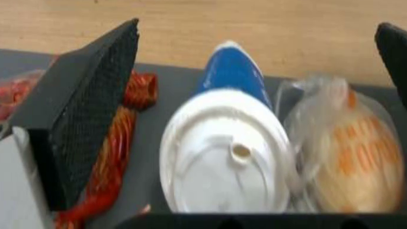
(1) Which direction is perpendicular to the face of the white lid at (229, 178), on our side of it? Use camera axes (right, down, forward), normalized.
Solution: (-0.13, 0.48, -0.87)
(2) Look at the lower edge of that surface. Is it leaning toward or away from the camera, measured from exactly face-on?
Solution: away from the camera
